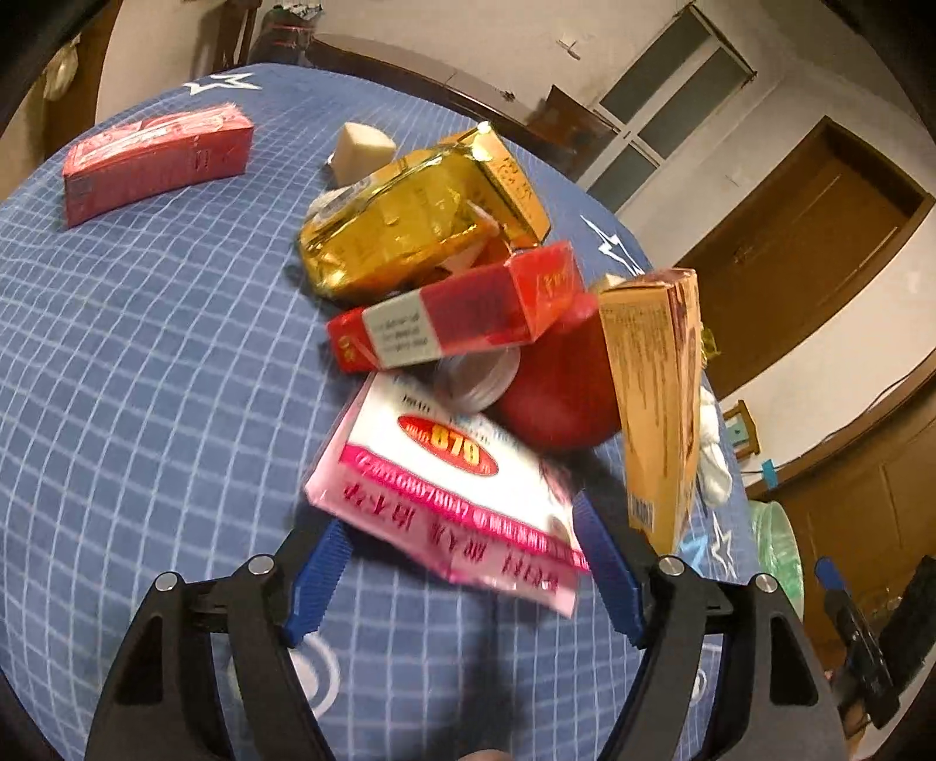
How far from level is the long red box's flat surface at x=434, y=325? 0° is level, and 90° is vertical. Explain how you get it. Normal (right, down, forward): (-0.47, 0.34, -0.81)
Up: (0.48, -0.53, -0.70)
Result: 80 degrees
